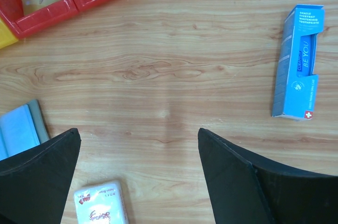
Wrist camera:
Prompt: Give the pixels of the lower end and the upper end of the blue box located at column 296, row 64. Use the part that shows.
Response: column 291, row 119 and column 303, row 3

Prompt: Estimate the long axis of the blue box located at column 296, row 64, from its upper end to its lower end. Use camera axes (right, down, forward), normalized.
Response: x=-0.19, y=0.97, z=-0.17

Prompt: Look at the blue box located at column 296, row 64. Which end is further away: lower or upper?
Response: the upper end

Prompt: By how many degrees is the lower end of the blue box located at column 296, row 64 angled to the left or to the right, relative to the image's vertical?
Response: to the left by 6°

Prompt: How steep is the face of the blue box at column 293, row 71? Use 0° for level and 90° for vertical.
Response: 2°

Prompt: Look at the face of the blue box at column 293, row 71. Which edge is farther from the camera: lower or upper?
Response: the upper edge

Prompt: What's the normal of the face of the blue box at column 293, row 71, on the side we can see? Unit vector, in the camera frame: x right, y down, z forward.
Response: x=-0.02, y=-0.16, z=-0.99

